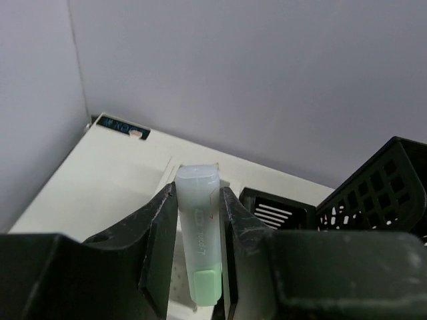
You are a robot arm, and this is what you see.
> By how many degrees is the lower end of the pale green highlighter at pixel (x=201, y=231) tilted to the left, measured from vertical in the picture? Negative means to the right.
-5
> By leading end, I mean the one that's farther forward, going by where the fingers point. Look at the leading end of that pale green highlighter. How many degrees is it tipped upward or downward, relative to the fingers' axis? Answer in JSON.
{"direction": "up", "degrees": 68}
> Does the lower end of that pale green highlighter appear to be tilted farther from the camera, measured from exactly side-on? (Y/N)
Y
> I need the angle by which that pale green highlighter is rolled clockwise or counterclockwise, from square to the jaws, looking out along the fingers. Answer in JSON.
{"direction": "CCW", "degrees": 3}
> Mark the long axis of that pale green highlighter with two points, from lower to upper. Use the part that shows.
(x=207, y=305) and (x=196, y=165)
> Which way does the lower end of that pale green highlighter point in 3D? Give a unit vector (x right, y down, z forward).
[0.04, 0.88, 0.48]
